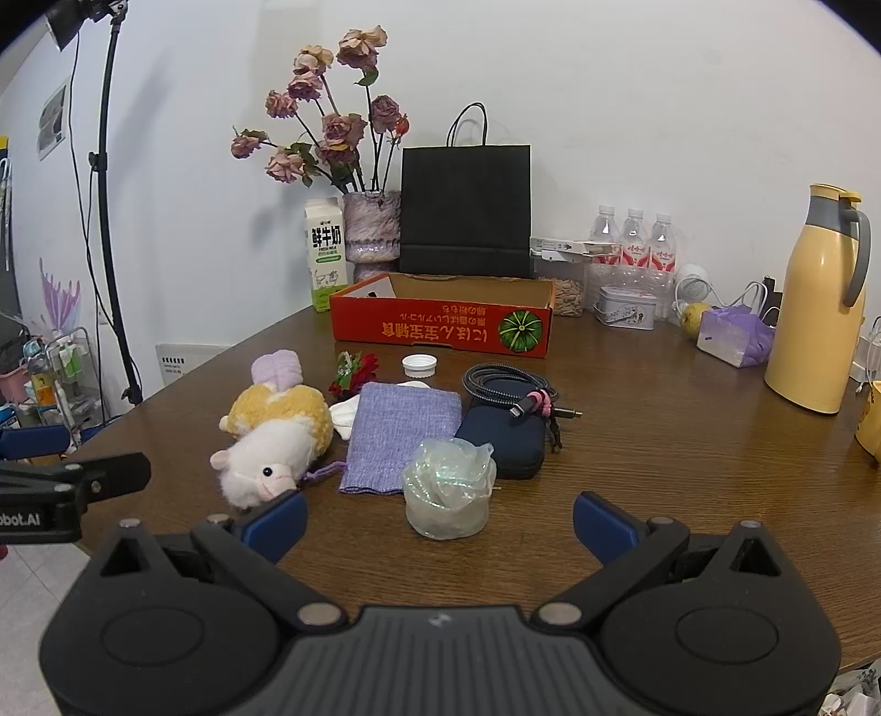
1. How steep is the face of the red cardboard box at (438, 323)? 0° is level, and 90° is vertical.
88 deg.
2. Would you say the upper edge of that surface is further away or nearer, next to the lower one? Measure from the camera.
Nearer.
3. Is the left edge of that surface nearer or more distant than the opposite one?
More distant.
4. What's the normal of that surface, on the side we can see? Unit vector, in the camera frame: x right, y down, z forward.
[-0.27, 0.38, -0.88]
